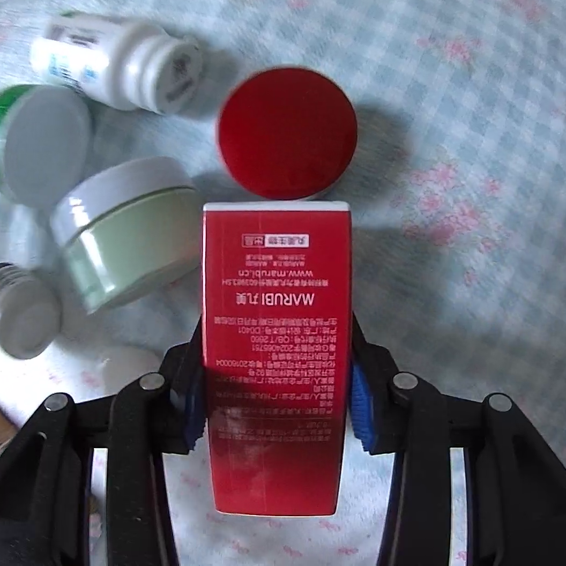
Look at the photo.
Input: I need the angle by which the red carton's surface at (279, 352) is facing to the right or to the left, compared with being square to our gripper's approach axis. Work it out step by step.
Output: Normal (right, down, forward): (-0.03, 0.04, -1.00)
Fingers: (-0.03, -0.39, 0.92)
Result: to the left by 4 degrees
